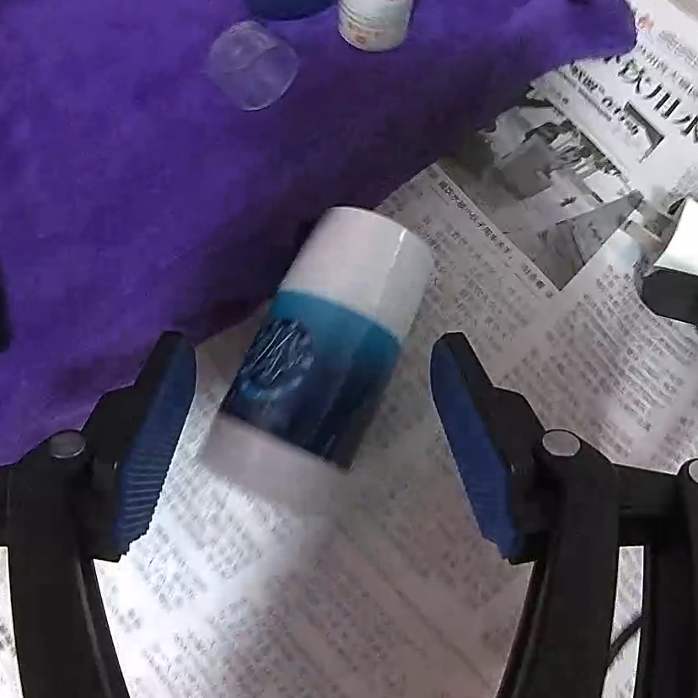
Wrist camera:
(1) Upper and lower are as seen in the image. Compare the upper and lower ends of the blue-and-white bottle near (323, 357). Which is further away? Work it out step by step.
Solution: Ends: lower (254, 492); upper (389, 219)
Axis, upper to lower (right, down, forward): x=-0.42, y=0.89, z=-0.18
Result: the upper end
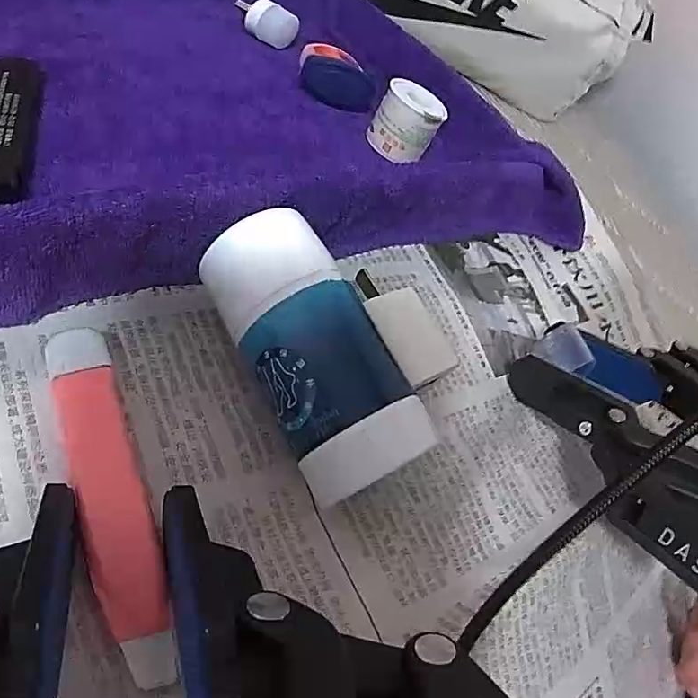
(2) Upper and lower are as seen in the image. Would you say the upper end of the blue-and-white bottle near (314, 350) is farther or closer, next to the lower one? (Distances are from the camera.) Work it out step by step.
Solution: Ends: upper (238, 221); lower (383, 483)
Axis, lower to upper (right, down, forward): x=-0.49, y=-0.83, z=0.26
Result: farther
